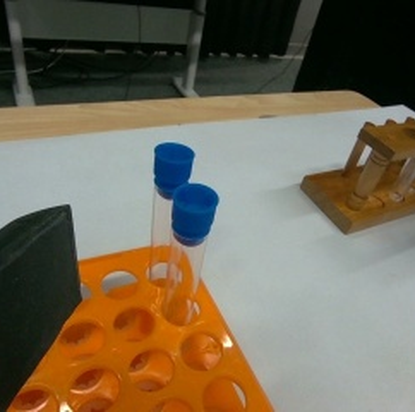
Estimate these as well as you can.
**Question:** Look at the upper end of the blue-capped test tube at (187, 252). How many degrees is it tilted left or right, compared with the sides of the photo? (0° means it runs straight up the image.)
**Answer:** Right by 8°.

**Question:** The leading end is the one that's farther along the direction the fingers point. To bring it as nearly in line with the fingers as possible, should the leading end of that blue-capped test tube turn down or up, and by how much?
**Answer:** Turn it up by 67°.

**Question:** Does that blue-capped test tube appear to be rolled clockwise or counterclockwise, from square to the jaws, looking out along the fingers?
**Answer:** Clockwise.

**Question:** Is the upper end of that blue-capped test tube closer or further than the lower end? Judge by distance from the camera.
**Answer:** Closer.

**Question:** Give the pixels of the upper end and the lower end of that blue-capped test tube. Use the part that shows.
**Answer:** (197, 183) and (176, 325)

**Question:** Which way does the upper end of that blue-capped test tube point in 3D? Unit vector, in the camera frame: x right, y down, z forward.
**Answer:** (0.13, -0.75, -0.65)

